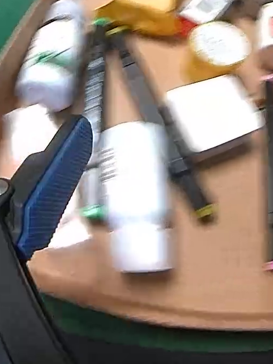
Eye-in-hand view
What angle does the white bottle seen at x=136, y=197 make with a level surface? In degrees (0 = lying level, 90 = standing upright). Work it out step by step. Ends: upper x=133, y=121; lower x=142, y=272
Axis, lower to upper (right, down, forward): x=-0.03, y=-0.96, z=0.27
Up: x=0.10, y=-0.31, z=-0.95
Result: 2°.
